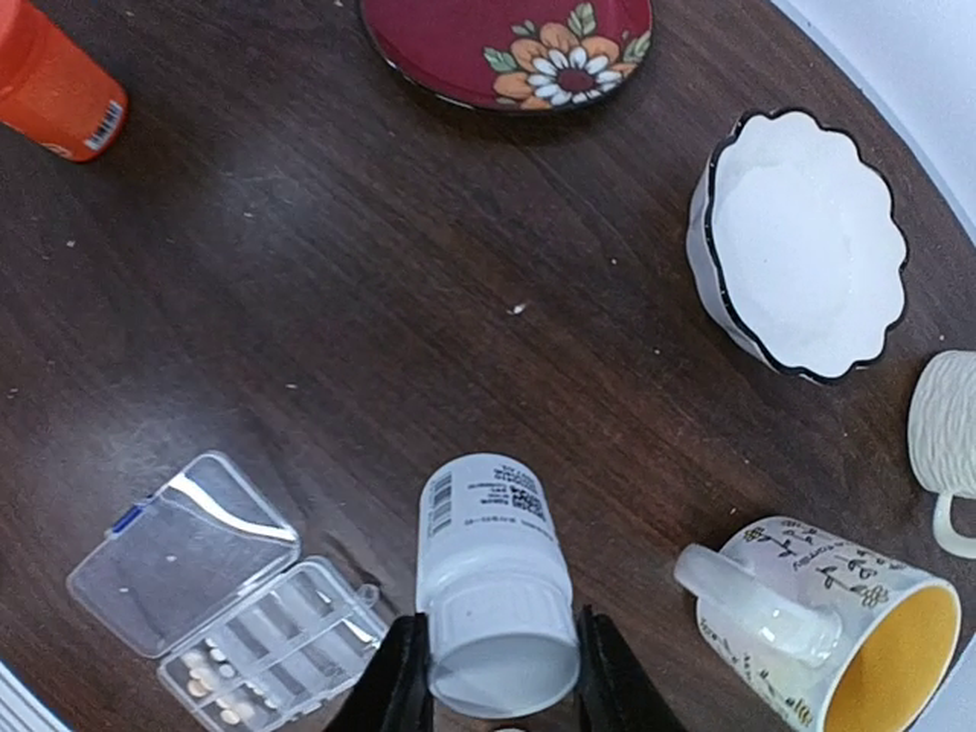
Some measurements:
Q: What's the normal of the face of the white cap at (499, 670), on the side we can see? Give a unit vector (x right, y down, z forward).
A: x=0.10, y=0.21, z=-0.97
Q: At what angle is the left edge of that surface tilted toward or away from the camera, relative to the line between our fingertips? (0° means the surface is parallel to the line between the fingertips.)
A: toward by 7 deg
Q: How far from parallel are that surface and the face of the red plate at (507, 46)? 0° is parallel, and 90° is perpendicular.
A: 14 deg
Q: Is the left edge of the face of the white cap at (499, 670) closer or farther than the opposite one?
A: closer
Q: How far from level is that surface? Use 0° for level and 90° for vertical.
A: 12 deg
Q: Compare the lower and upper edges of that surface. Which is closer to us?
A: upper
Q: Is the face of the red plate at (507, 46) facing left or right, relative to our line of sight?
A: right
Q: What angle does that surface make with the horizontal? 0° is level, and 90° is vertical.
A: 2 deg
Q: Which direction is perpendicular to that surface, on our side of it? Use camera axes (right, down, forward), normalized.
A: x=0.08, y=-0.03, z=-1.00
